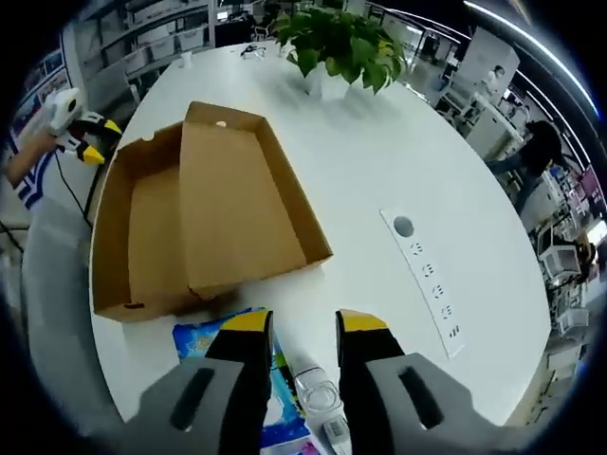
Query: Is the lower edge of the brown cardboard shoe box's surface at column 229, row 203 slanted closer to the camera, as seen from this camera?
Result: yes
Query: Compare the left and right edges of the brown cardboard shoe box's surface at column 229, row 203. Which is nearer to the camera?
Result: left
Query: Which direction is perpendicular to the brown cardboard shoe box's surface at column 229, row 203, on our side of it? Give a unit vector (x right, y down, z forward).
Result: [0.56, -0.54, -0.63]
